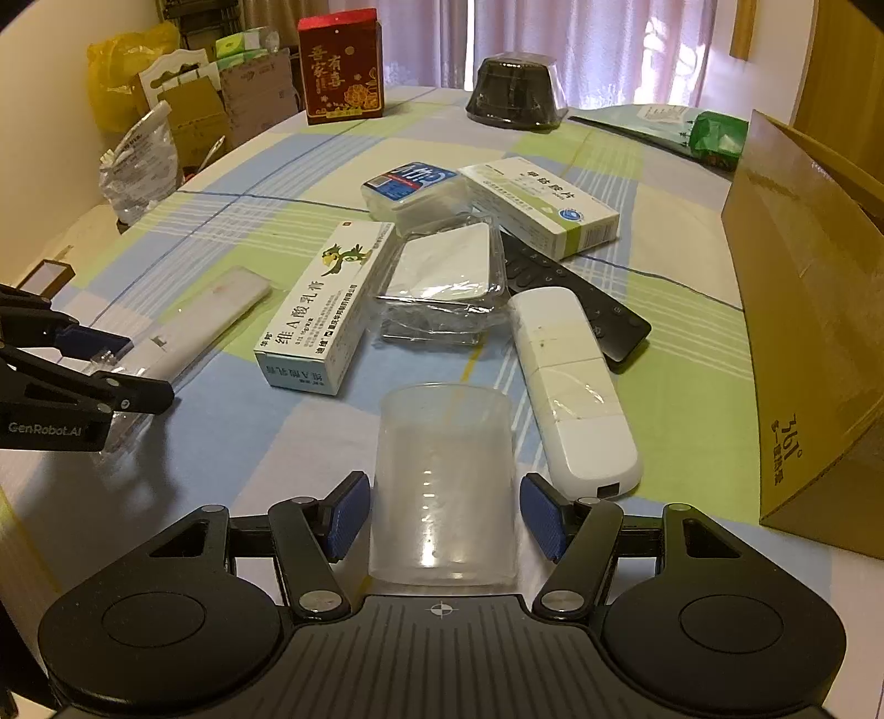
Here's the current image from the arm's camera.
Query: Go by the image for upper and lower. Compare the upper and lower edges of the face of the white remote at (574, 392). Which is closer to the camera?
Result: Lower.
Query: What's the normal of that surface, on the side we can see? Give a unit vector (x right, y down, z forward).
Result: (-0.10, -0.58, -0.81)
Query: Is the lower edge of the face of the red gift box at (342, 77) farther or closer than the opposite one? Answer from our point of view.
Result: Farther.
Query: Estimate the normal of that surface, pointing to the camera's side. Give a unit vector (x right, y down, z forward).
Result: (0.06, 0.75, -0.65)
